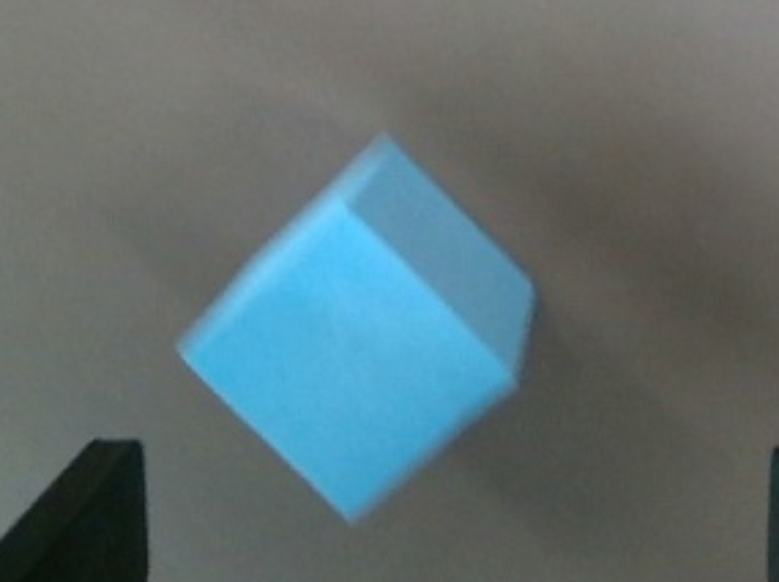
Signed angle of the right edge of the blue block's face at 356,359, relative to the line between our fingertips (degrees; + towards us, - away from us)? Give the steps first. Normal (right, down, forward): (-0.17, 0.39, -0.91)
Line between the fingertips: (0.99, 0.00, -0.13)
Result: 3
